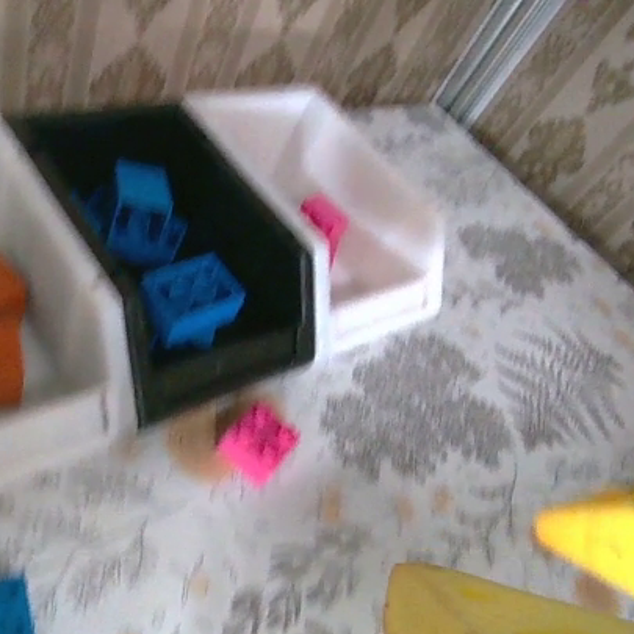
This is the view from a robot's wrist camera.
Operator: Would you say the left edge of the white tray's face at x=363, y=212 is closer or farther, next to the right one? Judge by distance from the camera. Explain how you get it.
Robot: Normal (right, down, forward): (-0.64, 0.19, -0.75)
Result: farther
